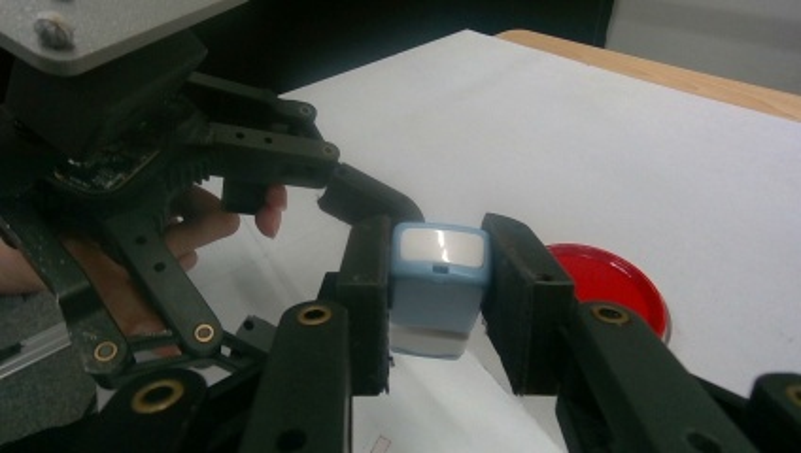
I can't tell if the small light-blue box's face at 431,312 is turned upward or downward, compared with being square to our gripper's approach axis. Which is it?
downward

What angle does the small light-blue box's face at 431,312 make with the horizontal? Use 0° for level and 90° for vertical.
90°

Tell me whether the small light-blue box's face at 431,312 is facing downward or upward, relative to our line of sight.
downward

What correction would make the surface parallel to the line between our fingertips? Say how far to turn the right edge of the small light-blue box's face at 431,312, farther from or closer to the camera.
0°

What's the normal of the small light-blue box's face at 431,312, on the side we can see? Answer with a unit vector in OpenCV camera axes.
(0.00, 0.66, -0.75)

